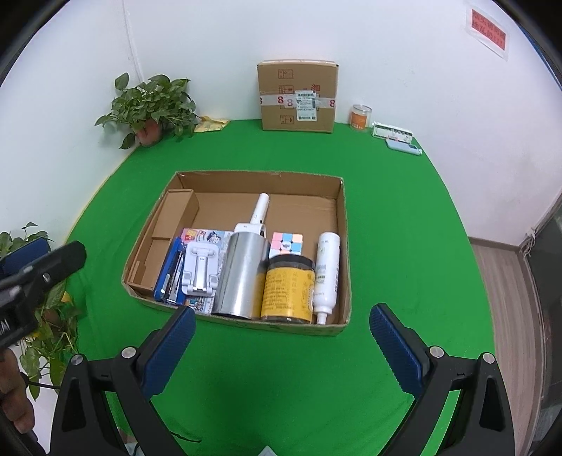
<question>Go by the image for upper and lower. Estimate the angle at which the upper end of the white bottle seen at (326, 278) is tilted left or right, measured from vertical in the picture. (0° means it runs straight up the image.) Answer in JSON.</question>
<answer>{"direction": "right", "degrees": 4}</answer>
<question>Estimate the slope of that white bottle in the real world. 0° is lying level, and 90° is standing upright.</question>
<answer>3 deg</answer>
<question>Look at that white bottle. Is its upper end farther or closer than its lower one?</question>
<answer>farther</answer>
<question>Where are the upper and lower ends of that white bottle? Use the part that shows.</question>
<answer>(329, 231) and (322, 324)</answer>
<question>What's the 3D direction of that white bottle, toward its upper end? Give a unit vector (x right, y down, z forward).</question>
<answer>(0.15, -0.83, 0.54)</answer>
